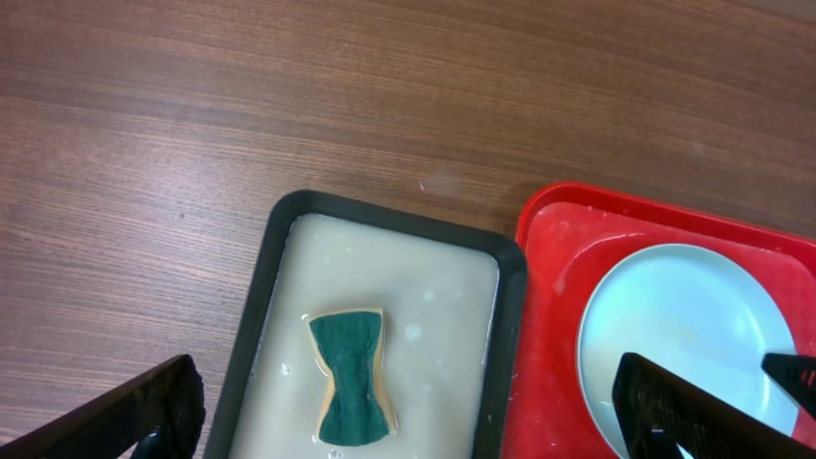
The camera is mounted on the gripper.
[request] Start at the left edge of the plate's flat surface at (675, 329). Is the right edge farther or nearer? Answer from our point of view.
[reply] farther
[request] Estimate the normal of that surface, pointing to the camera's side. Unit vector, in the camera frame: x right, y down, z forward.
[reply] x=0.09, y=-0.16, z=-0.98
